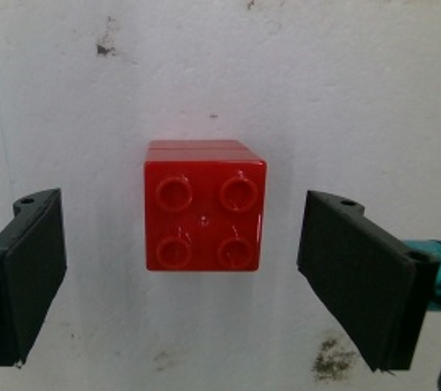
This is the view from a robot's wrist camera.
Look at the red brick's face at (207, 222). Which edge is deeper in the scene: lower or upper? lower
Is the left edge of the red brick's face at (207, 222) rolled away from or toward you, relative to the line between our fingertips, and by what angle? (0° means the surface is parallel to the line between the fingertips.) 1 deg away
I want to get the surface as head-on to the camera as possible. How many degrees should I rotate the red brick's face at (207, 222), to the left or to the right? turn it 9 deg left
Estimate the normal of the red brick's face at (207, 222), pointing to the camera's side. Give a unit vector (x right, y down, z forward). (0.18, 0.27, -0.95)
